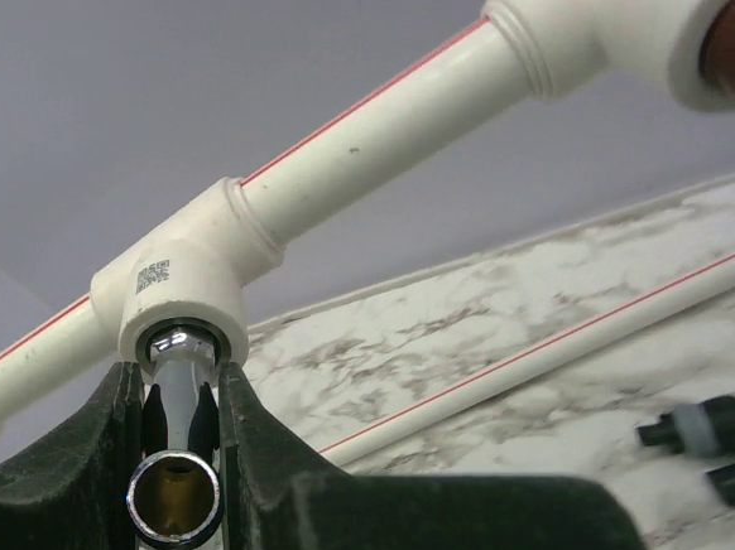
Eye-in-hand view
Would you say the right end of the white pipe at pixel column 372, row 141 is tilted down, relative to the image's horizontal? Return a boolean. False
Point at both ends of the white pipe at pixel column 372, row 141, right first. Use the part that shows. column 511, row 46 and column 257, row 219
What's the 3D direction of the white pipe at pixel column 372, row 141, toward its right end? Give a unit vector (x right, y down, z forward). (0.85, -0.52, -0.08)
